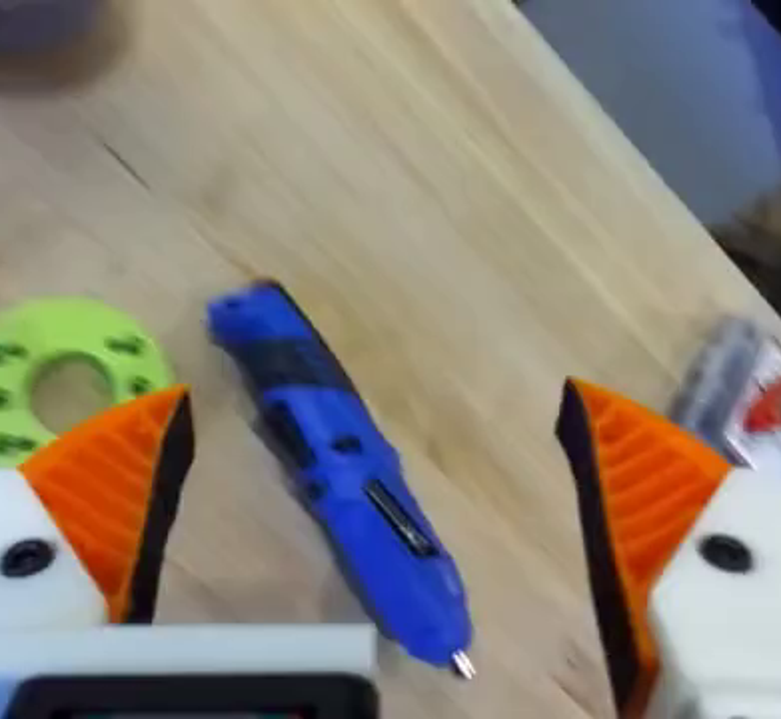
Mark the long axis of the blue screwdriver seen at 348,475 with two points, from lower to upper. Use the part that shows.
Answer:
462,683 and 243,284
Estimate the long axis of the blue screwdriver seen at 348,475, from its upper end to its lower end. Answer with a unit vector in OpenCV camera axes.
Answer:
[0.49, 0.86, -0.12]
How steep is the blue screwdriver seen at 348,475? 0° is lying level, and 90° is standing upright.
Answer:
8°.
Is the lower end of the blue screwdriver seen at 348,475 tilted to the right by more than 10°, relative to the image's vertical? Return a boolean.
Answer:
True
